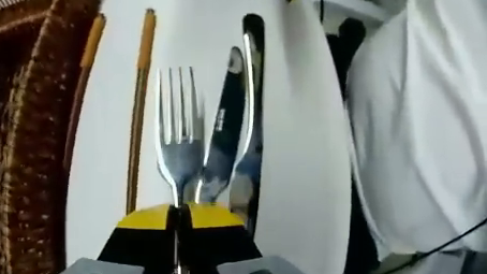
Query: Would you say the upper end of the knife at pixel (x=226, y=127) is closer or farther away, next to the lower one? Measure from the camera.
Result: Farther away
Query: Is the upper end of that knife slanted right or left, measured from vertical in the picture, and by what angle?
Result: 11° right
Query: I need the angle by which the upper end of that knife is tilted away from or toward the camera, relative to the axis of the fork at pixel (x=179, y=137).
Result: 10° toward
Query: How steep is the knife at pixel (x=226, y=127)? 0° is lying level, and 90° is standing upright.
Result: 1°
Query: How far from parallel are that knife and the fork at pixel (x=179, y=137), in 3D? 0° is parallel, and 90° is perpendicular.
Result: 22°
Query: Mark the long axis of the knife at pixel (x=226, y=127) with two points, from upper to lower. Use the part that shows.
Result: (x=239, y=48) and (x=209, y=205)
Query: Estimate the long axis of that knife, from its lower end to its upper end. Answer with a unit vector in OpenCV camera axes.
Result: (0.16, -0.96, 0.25)
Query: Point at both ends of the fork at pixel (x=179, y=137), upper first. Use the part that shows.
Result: (x=175, y=68) and (x=183, y=206)
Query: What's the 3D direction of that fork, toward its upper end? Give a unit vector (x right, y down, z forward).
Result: (-0.18, -0.90, 0.39)
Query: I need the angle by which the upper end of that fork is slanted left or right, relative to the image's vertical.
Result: 3° left
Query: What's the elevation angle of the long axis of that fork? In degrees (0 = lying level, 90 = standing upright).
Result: 13°
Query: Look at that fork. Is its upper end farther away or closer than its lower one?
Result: Farther away
